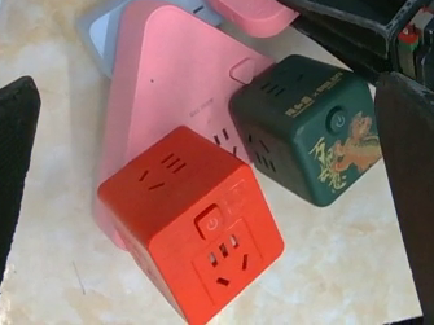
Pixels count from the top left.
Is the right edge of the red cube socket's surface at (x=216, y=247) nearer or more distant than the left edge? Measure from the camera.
more distant

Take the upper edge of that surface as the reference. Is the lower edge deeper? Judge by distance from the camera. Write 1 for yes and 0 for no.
1

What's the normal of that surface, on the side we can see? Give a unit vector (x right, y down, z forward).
[0.50, 0.29, -0.81]

